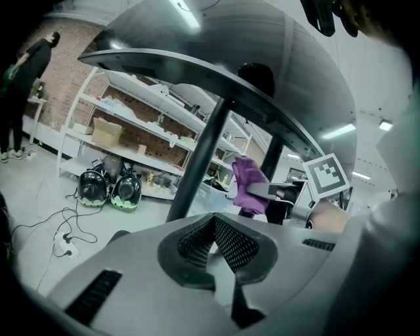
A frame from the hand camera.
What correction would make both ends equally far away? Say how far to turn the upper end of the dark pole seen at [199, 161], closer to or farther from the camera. 0°.
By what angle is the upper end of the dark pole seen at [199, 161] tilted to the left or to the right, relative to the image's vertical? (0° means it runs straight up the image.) To the right by 23°.
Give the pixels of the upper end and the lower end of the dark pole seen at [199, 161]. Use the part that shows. [227, 98] and [174, 224]
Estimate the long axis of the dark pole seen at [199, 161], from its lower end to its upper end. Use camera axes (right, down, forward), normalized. x=0.39, y=-0.92, z=-0.03
